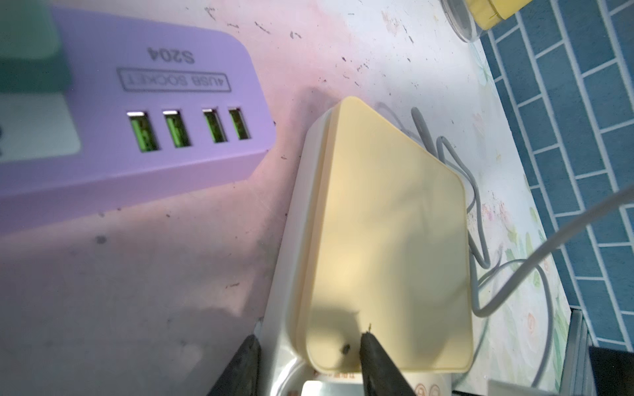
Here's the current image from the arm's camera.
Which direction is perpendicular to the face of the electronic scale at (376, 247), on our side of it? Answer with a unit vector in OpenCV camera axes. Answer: x=0.57, y=-0.24, z=-0.78
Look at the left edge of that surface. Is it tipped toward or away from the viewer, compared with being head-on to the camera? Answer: Toward
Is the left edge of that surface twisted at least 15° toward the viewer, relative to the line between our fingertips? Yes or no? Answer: Yes
